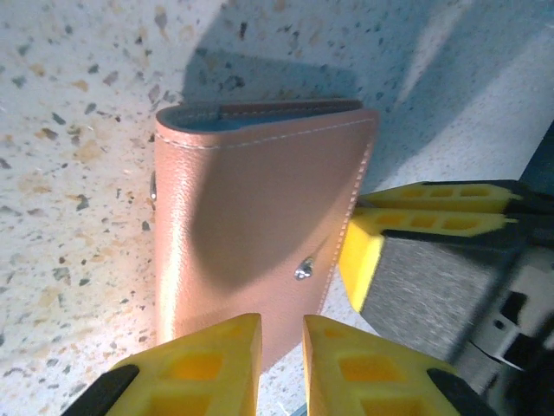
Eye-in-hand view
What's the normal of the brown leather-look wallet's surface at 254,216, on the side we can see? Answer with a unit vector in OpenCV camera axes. x=0.65, y=0.46, z=-0.60
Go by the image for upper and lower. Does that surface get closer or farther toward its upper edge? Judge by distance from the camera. Closer.
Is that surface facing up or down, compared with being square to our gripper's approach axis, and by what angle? 11° down.
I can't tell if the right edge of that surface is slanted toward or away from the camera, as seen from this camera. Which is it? Away.
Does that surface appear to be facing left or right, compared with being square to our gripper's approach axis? Right.
